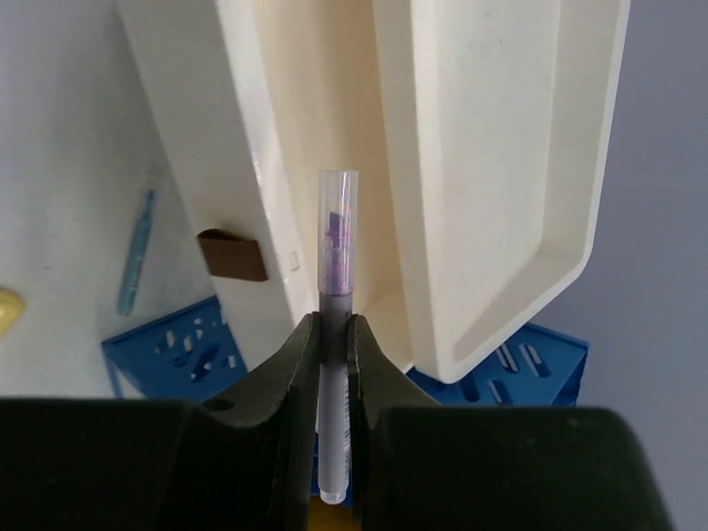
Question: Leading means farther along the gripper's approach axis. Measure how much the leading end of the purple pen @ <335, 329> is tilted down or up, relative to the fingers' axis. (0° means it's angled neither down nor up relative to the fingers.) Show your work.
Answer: Ends: upper <338, 170>; lower <331, 503>
Axis, lower to upper (right, down, forward): (0.03, -0.98, -0.21)
Fingers: (0.01, -0.77, 0.64)
Result: 52 degrees up

